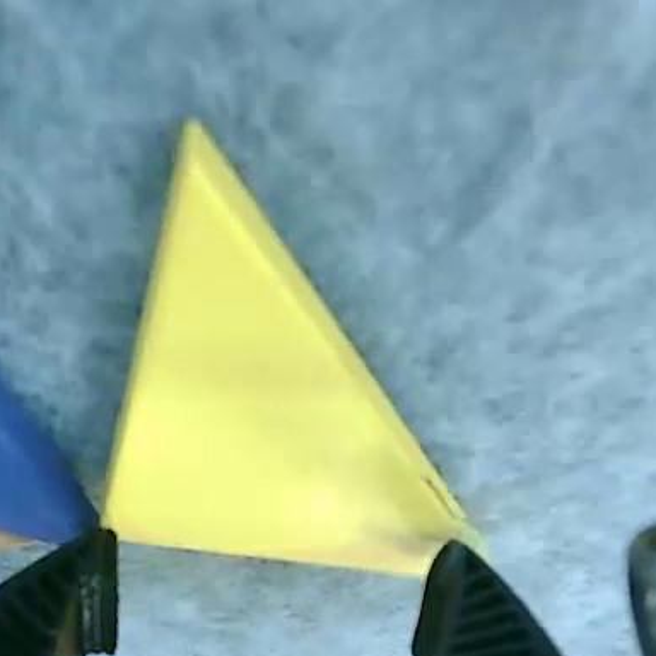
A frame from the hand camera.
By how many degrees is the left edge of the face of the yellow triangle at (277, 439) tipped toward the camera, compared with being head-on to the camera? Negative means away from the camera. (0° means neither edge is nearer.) 5
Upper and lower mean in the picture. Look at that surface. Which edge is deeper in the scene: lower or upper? lower
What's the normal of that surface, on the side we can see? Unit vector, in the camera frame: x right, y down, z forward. [0.11, 0.62, -0.78]
